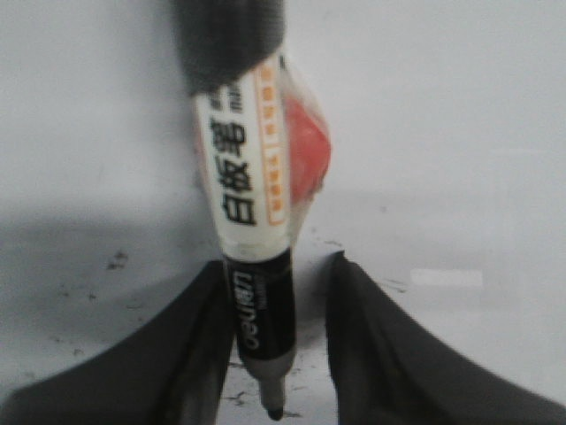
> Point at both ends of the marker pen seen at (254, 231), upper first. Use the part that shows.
(232, 56) and (276, 419)
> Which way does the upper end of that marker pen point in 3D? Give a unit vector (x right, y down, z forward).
x=-0.08, y=-0.88, z=-0.46
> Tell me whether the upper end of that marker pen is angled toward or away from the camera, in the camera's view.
toward
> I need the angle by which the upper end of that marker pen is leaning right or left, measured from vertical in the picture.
7° left
